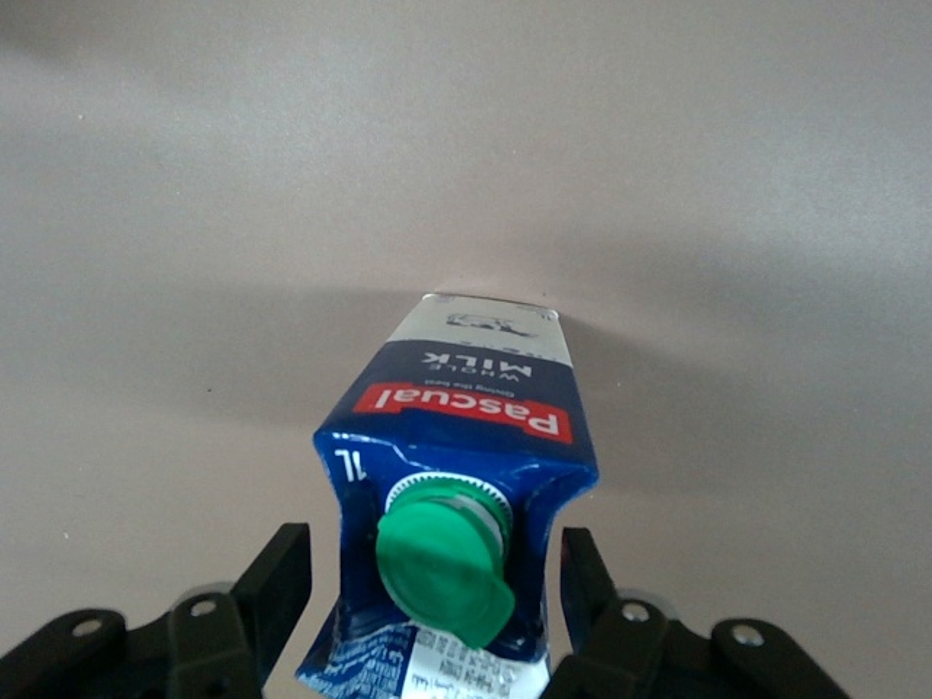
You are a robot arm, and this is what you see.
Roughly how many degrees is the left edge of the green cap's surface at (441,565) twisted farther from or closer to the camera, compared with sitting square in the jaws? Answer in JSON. {"direction": "farther", "degrees": 15}
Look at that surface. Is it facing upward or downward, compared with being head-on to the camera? Down.
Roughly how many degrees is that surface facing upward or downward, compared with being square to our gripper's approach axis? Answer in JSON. {"direction": "down", "degrees": 3}
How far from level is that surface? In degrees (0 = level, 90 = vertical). 14°.
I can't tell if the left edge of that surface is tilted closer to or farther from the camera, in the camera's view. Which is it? Farther.
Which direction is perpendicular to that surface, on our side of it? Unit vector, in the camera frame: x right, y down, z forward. [-0.26, 0.13, -0.96]
